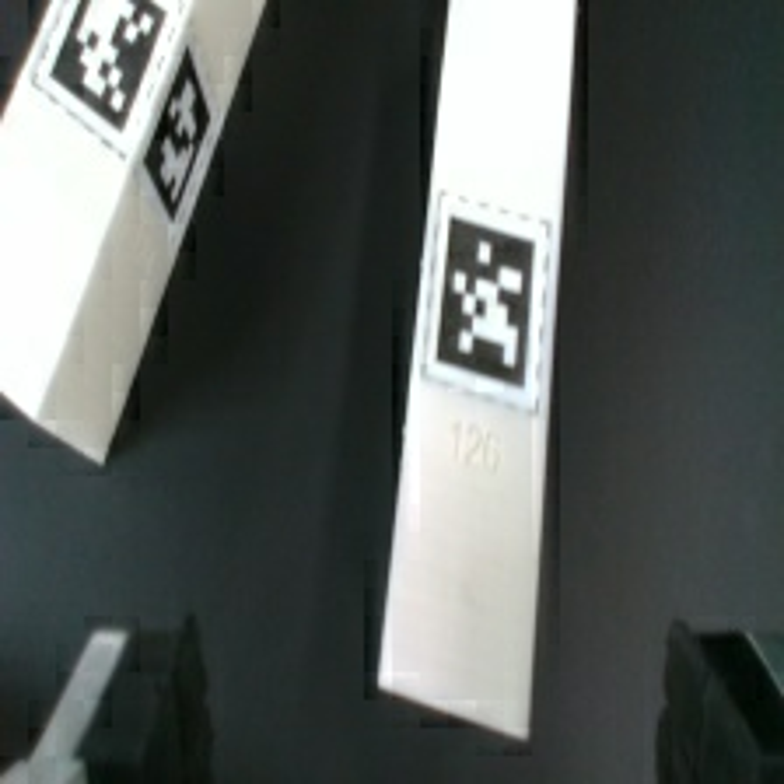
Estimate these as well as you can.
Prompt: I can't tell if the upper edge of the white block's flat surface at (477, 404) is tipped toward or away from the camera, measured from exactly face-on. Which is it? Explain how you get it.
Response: Normal (right, down, forward): (0.01, -0.27, -0.96)
Result: Away

